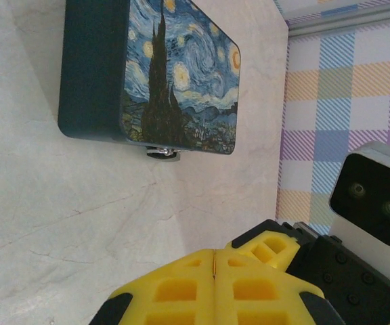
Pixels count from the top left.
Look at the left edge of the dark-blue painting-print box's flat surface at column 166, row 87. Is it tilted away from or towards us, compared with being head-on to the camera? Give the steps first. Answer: Normal (right, down, forward): (0.82, 0.06, -0.56)
Result: Towards us
